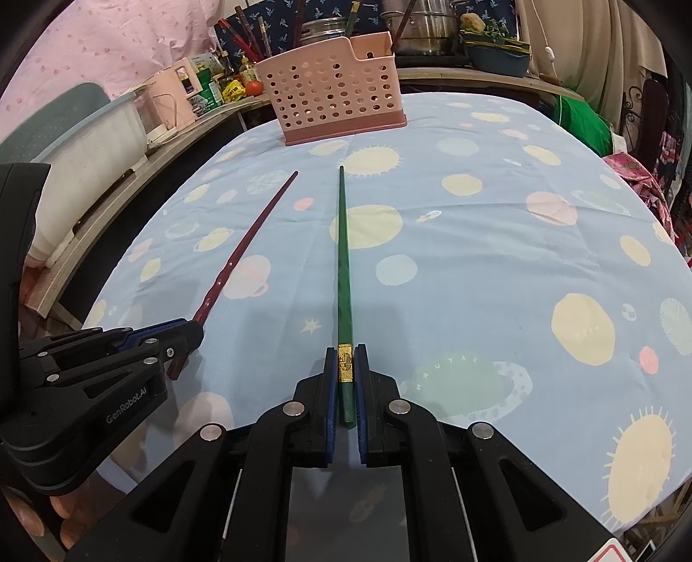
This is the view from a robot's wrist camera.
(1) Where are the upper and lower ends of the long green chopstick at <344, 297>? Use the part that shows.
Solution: <341, 165> and <347, 429>
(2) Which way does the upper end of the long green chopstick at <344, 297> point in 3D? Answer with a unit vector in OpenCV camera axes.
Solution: (-0.02, -0.74, 0.68)
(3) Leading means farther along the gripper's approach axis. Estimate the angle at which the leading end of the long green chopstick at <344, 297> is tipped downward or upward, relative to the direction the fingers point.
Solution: up by 35°
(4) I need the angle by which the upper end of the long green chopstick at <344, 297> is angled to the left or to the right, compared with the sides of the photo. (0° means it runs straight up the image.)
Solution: left by 1°
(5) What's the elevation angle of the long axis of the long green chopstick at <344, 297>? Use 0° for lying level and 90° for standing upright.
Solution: 2°
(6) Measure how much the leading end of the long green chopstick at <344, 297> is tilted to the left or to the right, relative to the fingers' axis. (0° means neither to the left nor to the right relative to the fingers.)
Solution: left by 2°
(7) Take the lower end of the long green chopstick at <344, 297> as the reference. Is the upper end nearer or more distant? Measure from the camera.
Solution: more distant
